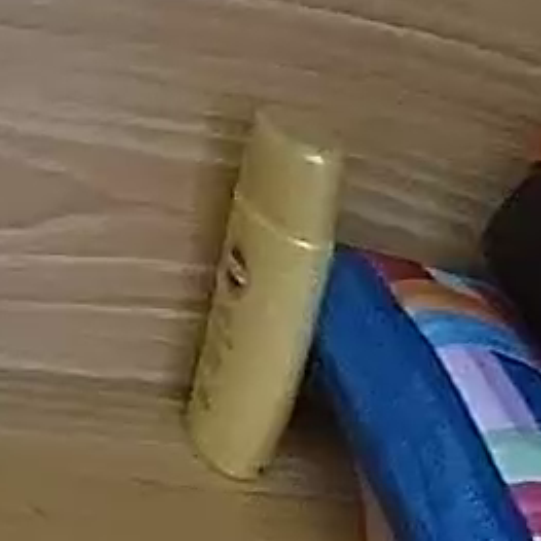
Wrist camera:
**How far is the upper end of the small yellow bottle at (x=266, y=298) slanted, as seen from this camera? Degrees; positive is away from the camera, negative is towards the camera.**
-23

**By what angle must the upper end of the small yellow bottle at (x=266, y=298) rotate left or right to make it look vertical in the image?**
Turn it left by 12°

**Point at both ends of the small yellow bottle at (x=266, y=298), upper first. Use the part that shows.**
(x=299, y=121) and (x=222, y=474)

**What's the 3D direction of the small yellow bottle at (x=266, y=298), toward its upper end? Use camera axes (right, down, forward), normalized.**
x=0.23, y=-0.90, z=-0.37

